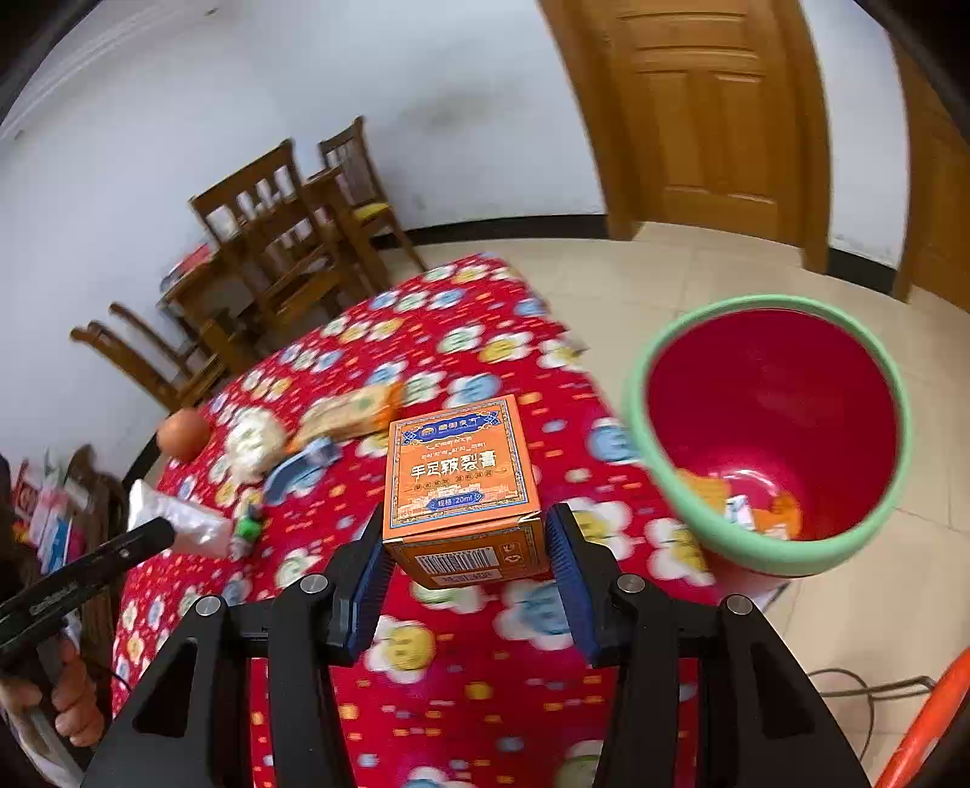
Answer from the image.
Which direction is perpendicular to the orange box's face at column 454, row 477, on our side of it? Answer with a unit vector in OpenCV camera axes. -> x=-0.22, y=-0.67, z=-0.71
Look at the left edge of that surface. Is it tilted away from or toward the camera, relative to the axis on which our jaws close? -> Away
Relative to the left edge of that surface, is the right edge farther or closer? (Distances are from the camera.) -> Closer
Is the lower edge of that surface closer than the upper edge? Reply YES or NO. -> YES
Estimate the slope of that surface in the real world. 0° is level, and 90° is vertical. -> 7°
